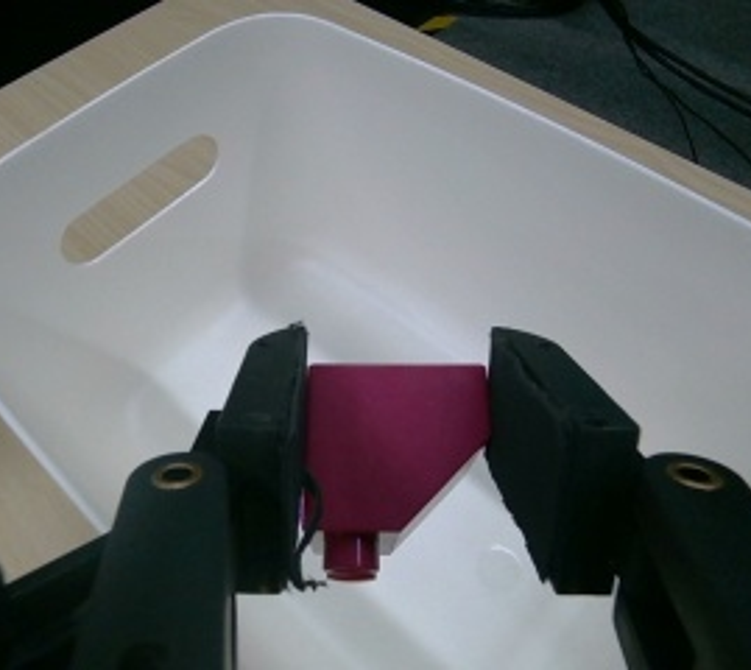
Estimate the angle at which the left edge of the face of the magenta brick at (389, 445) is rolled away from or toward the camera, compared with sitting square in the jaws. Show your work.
Normal (right, down, forward): x=0.06, y=-0.47, z=-0.88
Line between the fingertips: x=1.00, y=0.01, z=0.06
Result: 0°
